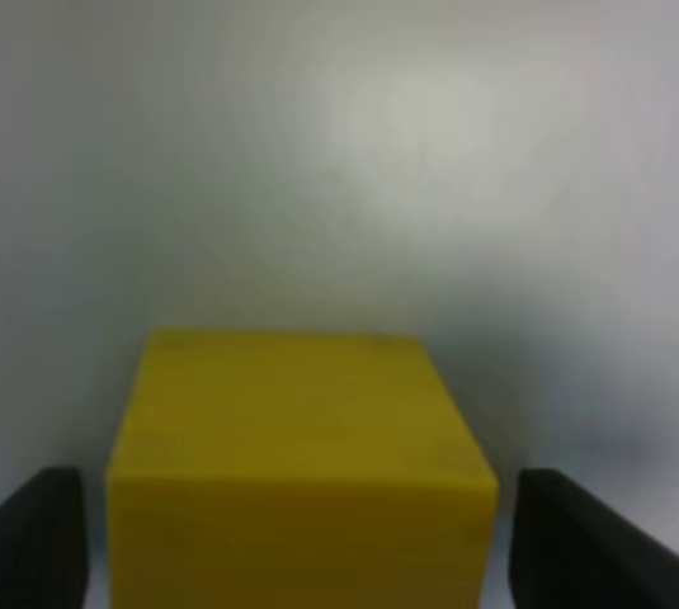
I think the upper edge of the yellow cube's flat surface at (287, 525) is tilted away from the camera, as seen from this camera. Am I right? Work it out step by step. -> Normal (right, down, forward): (0.09, 0.34, -0.93)
Result: Nope.
